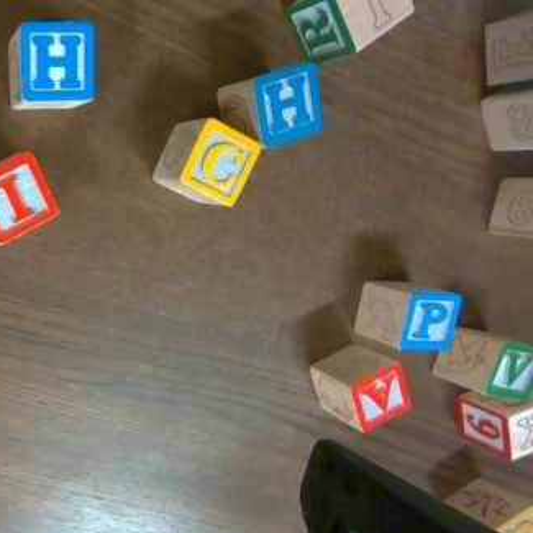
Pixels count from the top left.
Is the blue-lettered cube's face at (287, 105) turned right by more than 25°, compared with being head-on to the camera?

yes

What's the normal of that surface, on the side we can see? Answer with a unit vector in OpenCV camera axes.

[0.56, 0.16, -0.81]

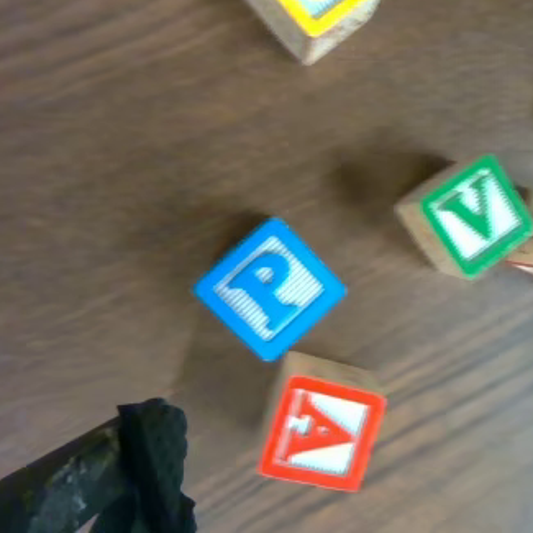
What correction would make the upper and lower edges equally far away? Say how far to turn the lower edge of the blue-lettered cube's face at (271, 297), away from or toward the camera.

turn it 7° toward the camera

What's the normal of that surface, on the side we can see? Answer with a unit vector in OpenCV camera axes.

[-0.02, 0.07, -1.00]

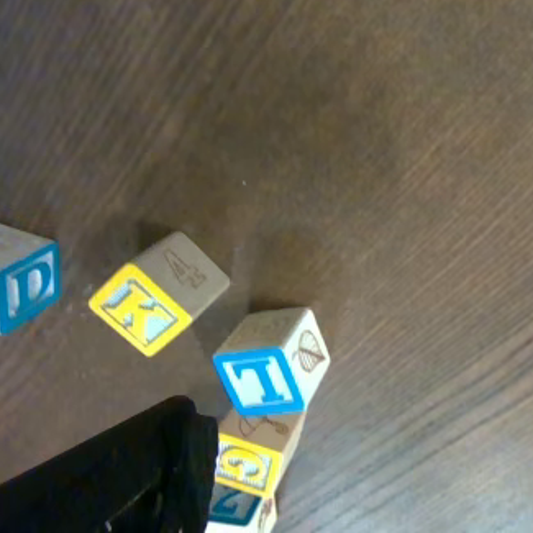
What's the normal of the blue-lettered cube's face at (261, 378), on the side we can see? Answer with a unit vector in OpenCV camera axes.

[-0.40, 0.43, -0.81]

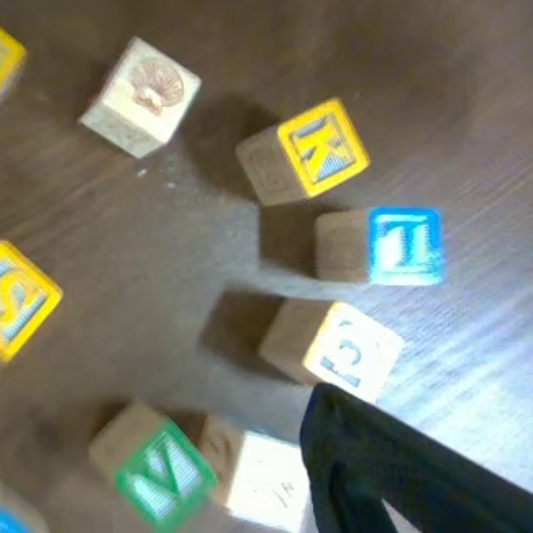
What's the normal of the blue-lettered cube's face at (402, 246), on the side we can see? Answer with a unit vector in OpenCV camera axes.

[0.50, -0.04, -0.87]

